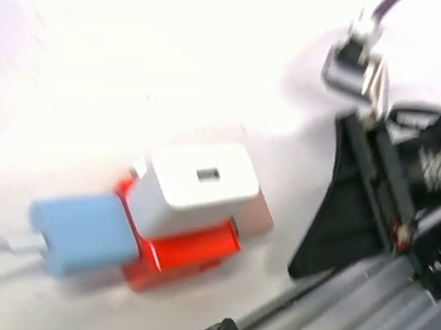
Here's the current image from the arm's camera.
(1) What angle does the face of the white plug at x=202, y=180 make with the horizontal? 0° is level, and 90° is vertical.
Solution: 7 degrees
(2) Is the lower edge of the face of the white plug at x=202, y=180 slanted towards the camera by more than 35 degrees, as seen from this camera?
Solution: nope
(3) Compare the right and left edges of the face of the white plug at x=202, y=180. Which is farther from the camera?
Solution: the right edge
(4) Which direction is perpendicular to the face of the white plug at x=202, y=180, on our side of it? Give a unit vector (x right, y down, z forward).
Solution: x=0.43, y=-0.30, z=-0.85
